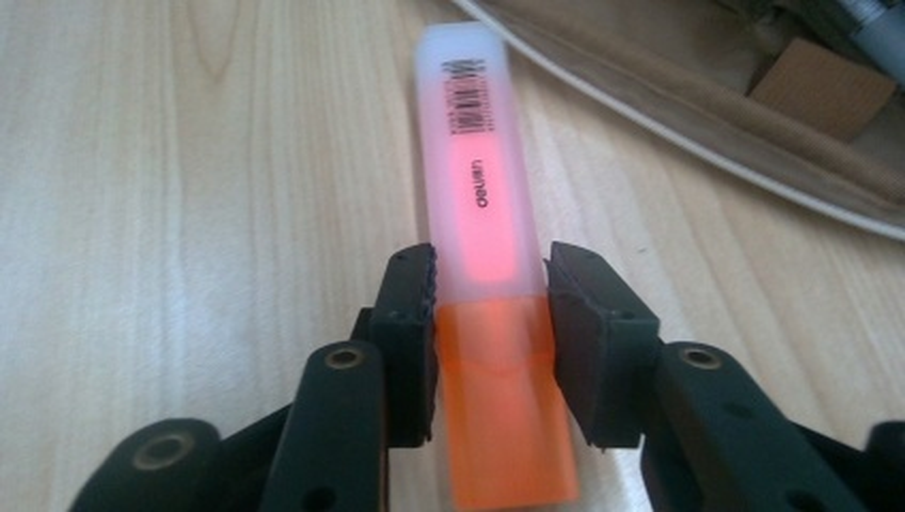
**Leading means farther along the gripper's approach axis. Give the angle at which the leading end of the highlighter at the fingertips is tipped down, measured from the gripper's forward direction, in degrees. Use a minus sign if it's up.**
-48

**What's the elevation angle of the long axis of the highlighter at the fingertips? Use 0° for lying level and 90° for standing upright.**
3°.

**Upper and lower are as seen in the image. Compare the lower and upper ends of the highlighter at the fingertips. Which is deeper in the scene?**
The upper end.

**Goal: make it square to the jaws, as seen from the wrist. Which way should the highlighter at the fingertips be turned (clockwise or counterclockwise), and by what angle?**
Turn it 7° clockwise.

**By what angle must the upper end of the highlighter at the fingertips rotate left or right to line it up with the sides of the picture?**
Turn it 7° right.

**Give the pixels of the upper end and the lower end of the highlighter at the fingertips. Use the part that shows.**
(x=455, y=22) and (x=517, y=506)

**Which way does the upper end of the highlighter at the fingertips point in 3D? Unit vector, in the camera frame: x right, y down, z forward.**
[-0.09, -0.91, 0.40]

